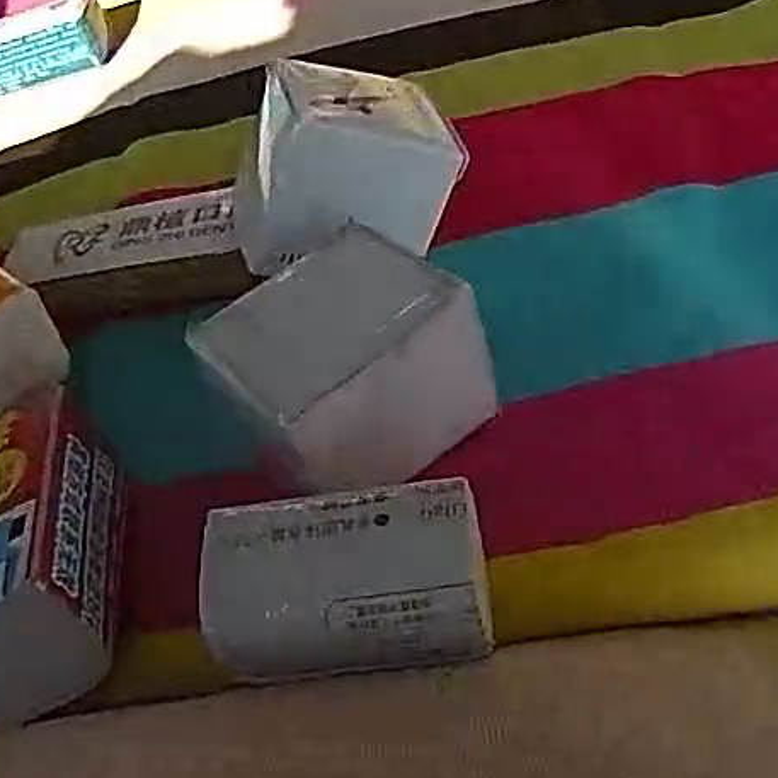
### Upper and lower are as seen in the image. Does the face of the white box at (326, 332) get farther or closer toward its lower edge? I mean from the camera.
closer

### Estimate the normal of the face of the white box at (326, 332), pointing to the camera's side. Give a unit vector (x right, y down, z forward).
[-0.25, -0.69, -0.68]

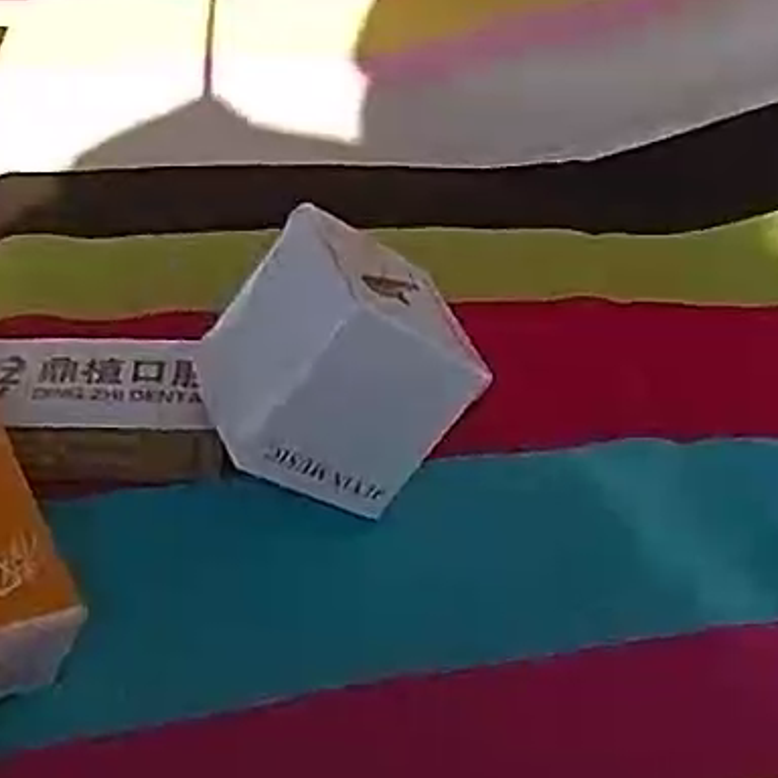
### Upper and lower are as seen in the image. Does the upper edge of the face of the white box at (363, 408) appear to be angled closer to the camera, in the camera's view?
yep

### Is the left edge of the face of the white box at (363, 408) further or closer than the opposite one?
closer

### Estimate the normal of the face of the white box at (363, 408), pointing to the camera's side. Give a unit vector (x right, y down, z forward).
[0.35, 0.54, -0.76]

